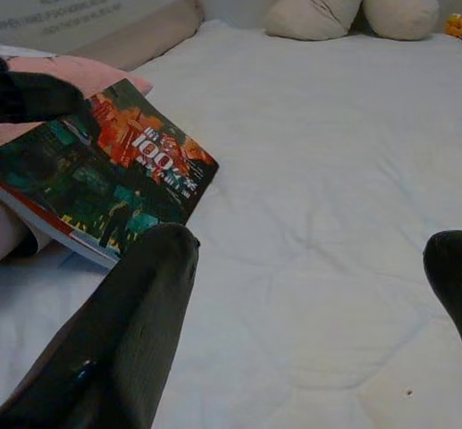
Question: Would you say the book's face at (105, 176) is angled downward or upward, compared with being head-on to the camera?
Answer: Upward.

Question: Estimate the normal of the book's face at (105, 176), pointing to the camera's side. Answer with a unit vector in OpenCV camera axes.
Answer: x=0.60, y=-0.53, z=-0.60

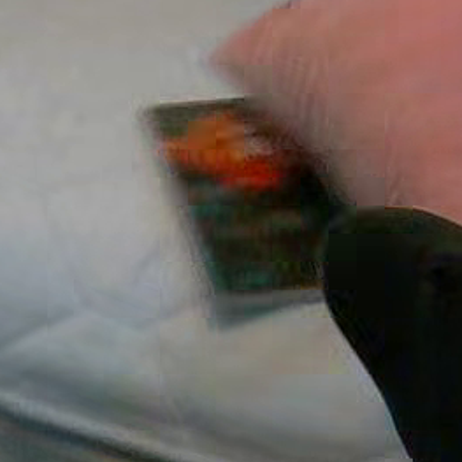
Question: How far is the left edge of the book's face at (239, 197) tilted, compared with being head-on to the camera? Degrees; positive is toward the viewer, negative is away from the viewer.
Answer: 3

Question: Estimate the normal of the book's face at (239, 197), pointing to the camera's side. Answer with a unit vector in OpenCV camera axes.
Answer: x=0.03, y=-0.78, z=-0.63

